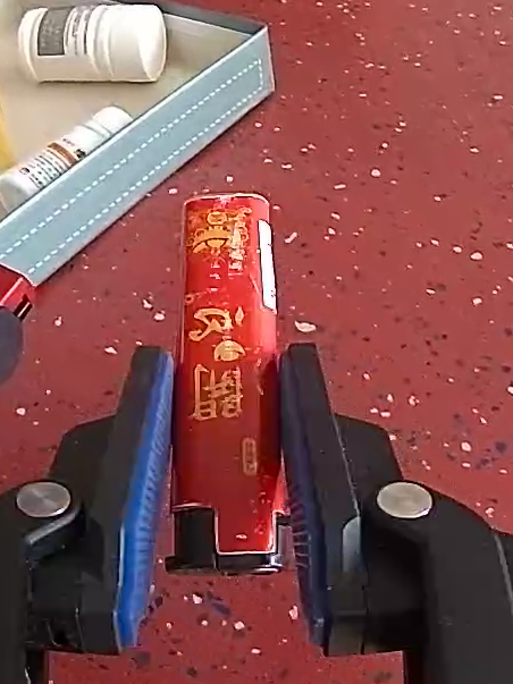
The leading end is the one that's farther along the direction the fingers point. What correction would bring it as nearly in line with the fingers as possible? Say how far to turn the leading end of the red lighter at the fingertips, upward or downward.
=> Turn it 33 deg down
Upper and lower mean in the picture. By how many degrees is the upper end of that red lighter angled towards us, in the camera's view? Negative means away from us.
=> -28
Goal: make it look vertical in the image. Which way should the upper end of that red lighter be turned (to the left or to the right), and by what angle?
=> Turn it 1 deg left
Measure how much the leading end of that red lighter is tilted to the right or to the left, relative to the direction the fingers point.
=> 1 deg right
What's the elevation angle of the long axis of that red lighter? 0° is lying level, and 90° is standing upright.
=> 8 deg
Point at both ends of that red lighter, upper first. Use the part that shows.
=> <232, 194> and <224, 573>
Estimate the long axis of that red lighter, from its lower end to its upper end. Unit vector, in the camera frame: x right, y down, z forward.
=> (0.00, -0.87, 0.49)
